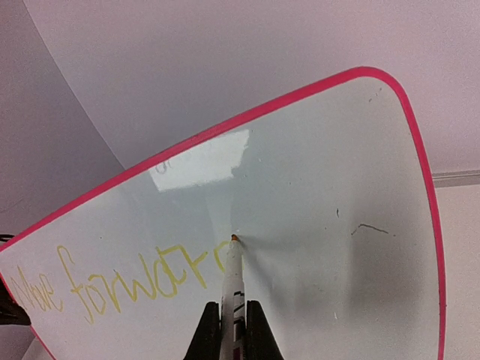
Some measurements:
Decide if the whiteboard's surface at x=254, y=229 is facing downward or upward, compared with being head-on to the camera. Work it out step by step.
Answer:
Normal (right, down, forward): [-0.15, 0.11, -0.98]
Result: Downward
